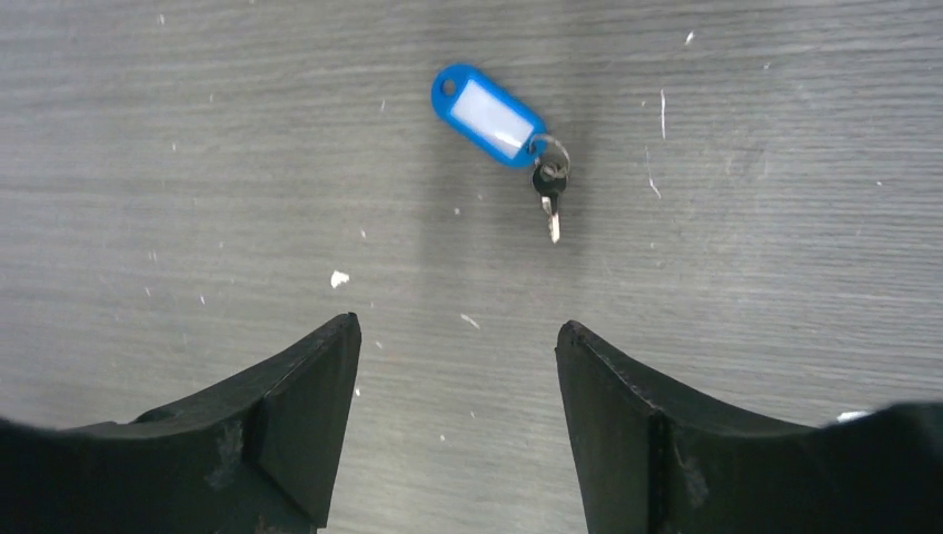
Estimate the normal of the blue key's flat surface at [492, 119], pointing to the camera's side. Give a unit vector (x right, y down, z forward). [-0.22, 0.31, -0.93]
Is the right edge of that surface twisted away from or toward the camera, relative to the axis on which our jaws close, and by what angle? 13 degrees toward.
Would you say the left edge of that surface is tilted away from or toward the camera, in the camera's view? Away.
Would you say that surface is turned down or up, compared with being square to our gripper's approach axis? Up.
